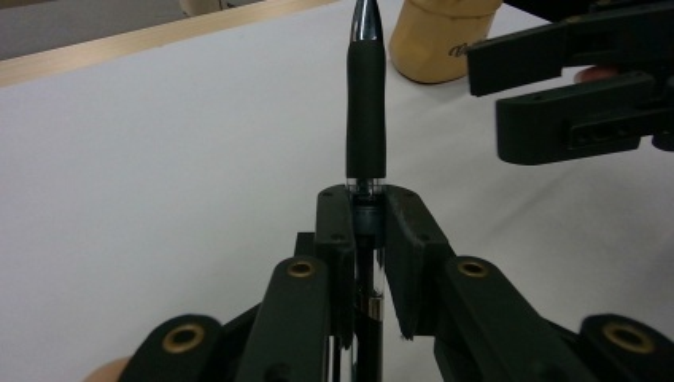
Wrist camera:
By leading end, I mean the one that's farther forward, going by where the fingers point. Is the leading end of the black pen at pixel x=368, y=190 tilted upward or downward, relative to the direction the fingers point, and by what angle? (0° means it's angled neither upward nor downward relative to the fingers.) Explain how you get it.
Ends: upper x=365, y=0; lower x=371, y=380
Axis, lower to upper (right, down, forward): [-0.02, -1.00, -0.03]
Fingers: [0.00, -0.30, 0.95]
Result: 74° upward
